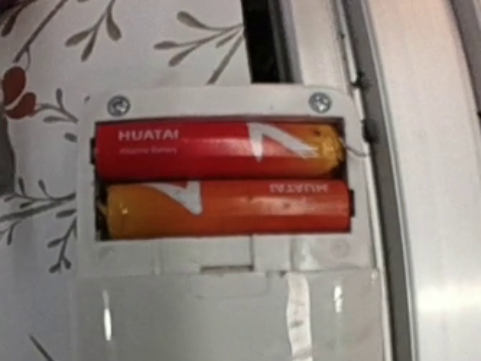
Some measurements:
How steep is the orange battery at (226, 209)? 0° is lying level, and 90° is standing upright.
6 degrees
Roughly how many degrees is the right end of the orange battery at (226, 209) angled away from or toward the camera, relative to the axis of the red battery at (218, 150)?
1 degree toward
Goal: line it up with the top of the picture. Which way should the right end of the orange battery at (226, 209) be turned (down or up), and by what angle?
Turn it 3 degrees down
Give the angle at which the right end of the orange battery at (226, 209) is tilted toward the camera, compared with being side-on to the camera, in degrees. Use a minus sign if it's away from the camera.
-4
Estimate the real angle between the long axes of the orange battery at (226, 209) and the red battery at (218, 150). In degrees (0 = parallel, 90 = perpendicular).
2 degrees
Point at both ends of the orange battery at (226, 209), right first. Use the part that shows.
(353, 205) and (99, 217)
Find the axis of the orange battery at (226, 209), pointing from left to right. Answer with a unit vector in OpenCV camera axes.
(0.99, -0.04, 0.09)
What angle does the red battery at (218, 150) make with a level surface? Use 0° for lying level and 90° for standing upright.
7 degrees
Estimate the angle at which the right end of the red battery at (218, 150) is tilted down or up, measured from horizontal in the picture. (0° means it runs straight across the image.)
1 degree up
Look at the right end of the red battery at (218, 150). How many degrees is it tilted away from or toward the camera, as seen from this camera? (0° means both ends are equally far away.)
4 degrees away
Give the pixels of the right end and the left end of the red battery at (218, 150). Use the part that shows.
(343, 151) and (93, 156)
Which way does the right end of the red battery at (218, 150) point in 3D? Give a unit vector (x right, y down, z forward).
(0.99, -0.02, 0.11)
